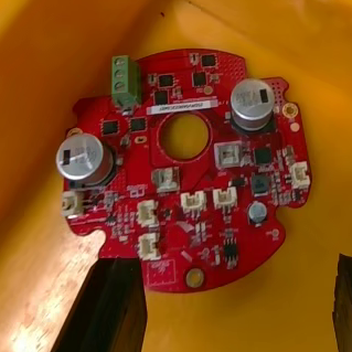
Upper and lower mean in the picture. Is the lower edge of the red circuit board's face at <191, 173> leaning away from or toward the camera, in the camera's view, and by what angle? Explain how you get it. Normal (right, down, forward): x=-0.14, y=-0.18, z=-0.97
Result: Toward by 11°
